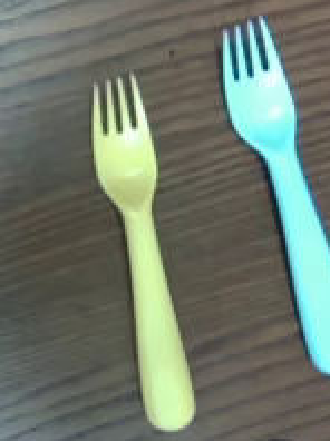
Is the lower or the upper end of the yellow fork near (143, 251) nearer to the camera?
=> the upper end
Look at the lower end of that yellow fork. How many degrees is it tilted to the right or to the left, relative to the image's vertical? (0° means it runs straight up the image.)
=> 10 degrees to the right
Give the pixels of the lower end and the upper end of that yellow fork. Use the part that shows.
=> (175, 430) and (111, 79)
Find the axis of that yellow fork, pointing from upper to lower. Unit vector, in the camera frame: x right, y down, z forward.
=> [0.16, 0.97, 0.18]
